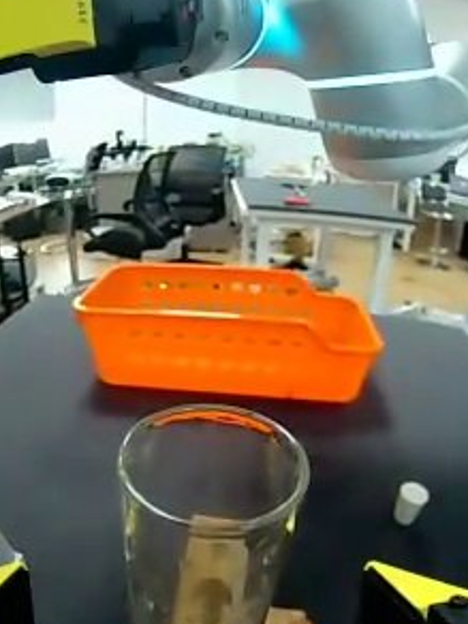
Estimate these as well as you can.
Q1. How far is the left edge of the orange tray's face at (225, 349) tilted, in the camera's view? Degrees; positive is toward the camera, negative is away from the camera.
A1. -7

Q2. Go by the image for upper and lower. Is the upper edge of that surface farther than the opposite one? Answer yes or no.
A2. No.

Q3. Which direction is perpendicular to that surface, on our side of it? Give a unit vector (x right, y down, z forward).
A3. x=-0.08, y=0.51, z=-0.86

